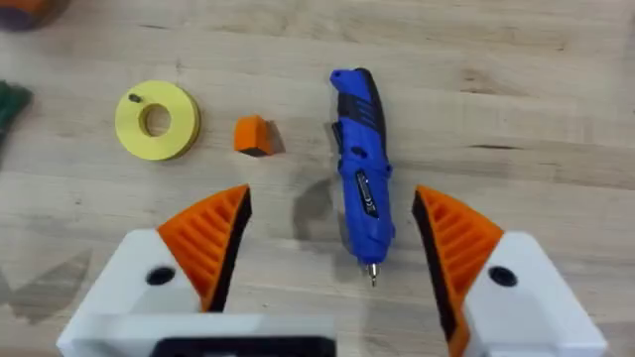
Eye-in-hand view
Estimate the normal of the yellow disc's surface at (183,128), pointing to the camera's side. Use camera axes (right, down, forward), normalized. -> x=-0.04, y=-0.01, z=-1.00
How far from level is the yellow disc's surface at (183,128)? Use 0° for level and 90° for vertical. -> 0 degrees
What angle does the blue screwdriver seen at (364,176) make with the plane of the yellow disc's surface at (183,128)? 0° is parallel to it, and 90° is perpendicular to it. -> 2 degrees
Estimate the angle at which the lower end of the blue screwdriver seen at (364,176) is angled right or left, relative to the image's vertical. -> 4 degrees right
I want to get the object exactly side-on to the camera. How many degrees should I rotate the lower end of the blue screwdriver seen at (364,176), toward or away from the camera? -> Turn it 3 degrees away from the camera
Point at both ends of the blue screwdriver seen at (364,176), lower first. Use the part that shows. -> (373,286) and (356,67)
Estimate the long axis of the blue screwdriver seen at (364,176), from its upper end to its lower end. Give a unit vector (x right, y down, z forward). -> x=0.07, y=1.00, z=-0.05
